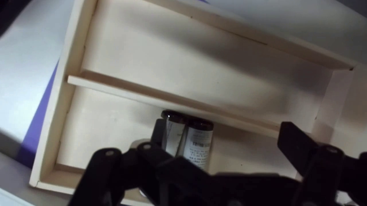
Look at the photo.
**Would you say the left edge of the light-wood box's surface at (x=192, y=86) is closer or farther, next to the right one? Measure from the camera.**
closer

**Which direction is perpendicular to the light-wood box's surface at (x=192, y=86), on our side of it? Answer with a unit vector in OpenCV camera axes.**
[0.15, 0.13, -0.98]

